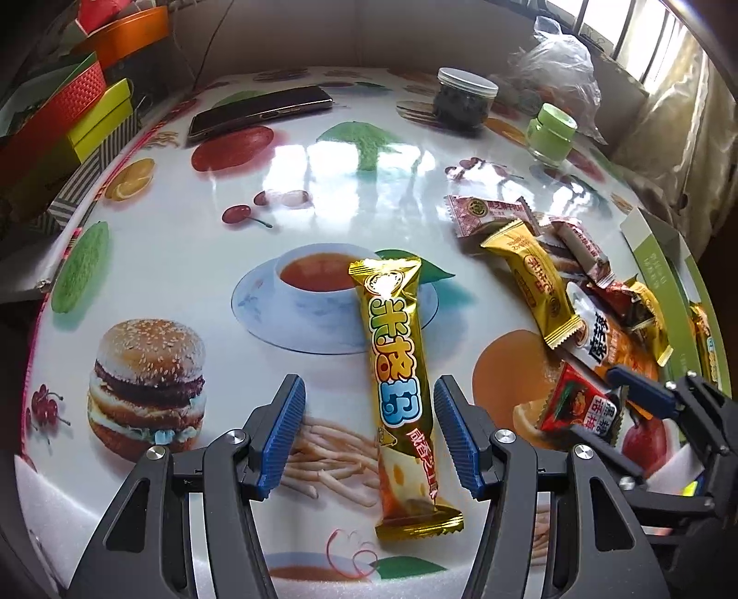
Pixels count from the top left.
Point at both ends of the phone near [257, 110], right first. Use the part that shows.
[332, 95] and [186, 134]
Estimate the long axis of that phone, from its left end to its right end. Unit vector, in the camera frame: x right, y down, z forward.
[0.91, -0.33, 0.26]
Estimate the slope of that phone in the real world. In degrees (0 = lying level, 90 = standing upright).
1 degree
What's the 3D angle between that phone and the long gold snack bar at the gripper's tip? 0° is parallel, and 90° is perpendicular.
71 degrees
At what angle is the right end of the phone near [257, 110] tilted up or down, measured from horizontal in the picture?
up by 15 degrees
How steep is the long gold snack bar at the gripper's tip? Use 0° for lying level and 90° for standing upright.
6 degrees
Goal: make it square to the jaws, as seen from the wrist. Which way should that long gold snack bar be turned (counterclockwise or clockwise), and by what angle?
turn it clockwise by 6 degrees
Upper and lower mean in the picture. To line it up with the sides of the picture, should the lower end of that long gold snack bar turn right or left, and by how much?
turn it left by 6 degrees
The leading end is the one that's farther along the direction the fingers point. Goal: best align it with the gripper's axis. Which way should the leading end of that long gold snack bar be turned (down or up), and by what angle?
turn it down by 54 degrees
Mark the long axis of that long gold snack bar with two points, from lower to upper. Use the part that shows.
[413, 538] and [385, 256]
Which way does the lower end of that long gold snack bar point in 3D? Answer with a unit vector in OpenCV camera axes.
[0.08, 0.92, -0.39]
